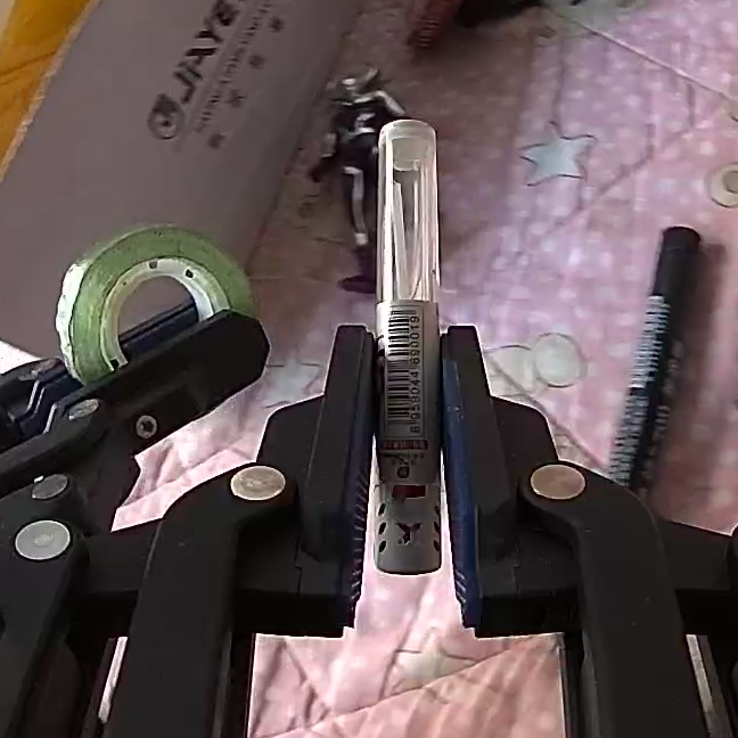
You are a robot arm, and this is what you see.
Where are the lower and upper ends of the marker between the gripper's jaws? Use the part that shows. (408,573) and (412,120)
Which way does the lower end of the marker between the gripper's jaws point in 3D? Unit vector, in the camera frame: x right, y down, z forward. (-0.03, 0.99, -0.17)
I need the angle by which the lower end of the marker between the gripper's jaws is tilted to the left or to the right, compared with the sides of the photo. left by 1 degree
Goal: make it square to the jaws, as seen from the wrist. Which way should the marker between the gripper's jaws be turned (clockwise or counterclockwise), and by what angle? turn it CCW by 1 degree
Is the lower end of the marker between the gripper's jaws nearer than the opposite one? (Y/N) Y
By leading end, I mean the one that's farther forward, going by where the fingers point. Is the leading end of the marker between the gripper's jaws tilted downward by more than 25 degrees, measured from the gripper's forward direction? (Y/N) N
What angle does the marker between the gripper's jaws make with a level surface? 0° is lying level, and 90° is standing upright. 7 degrees
